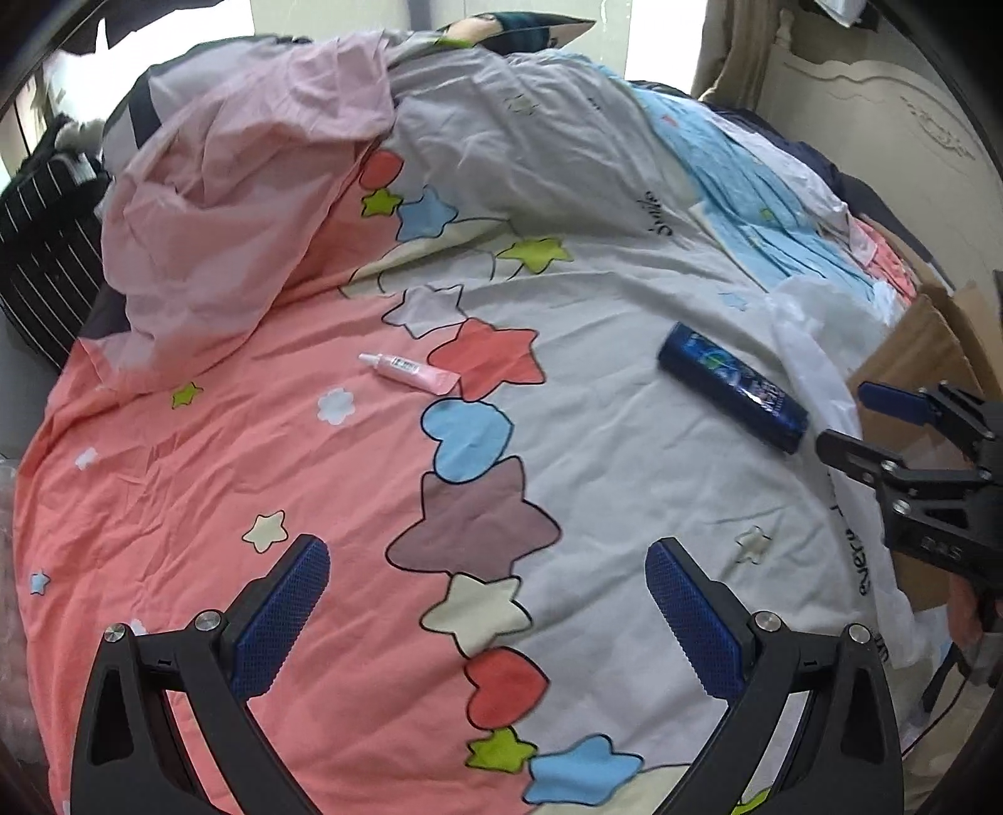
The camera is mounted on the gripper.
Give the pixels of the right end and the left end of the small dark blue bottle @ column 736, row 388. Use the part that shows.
column 802, row 440 and column 666, row 339
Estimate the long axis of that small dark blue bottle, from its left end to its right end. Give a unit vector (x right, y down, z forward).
(0.78, 0.54, -0.32)
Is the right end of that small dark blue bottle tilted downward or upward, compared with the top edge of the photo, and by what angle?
down by 37°
